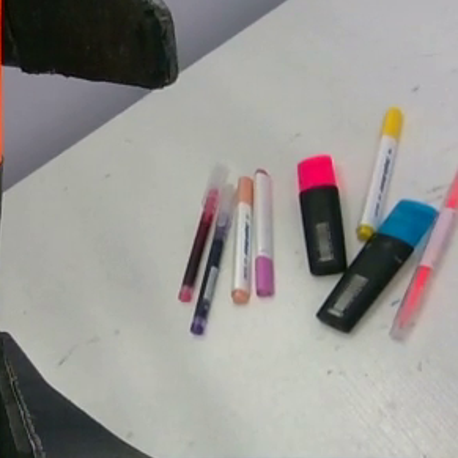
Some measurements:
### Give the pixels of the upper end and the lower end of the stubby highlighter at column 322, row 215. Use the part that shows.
column 314, row 156 and column 330, row 275

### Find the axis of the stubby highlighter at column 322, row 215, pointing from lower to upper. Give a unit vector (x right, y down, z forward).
x=-0.03, y=-0.82, z=0.57

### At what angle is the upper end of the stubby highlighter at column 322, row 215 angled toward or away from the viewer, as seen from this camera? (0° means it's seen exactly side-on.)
35 degrees away.

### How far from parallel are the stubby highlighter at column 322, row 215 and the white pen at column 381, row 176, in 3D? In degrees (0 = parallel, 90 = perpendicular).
17 degrees.

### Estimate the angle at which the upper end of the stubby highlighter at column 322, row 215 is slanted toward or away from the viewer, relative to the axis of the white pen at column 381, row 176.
1 degree toward.

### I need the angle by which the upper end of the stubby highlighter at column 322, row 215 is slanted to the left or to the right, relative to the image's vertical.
8 degrees left.

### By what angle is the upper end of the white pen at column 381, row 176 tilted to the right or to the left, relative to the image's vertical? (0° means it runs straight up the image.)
13 degrees right.

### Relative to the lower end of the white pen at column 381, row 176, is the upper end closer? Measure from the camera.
Nope.

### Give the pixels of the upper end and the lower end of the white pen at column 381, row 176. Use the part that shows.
column 398, row 107 and column 366, row 242

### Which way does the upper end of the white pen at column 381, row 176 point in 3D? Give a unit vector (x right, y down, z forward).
x=0.26, y=-0.80, z=0.54

